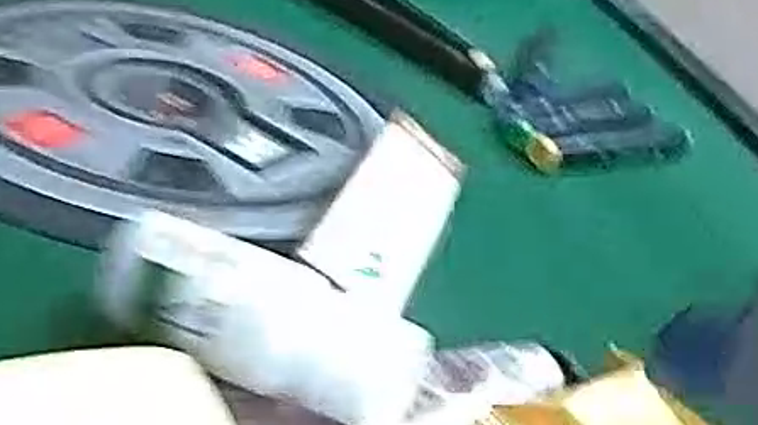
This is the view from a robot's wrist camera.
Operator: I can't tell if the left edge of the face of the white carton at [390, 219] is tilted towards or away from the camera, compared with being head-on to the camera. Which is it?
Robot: Towards
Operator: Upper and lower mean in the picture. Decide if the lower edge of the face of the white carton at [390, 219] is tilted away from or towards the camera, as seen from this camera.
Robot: Towards
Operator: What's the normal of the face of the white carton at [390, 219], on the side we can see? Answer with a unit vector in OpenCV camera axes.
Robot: (0.58, -0.67, -0.46)
